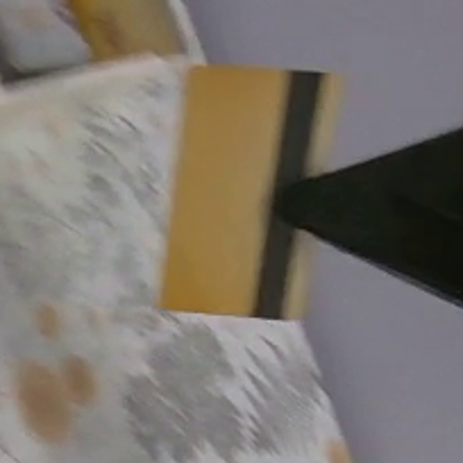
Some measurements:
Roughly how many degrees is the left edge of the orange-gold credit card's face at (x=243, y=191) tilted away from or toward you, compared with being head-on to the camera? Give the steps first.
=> Normal (right, down, forward): [0.17, 0.07, -0.98]
Result: Toward me by 10°
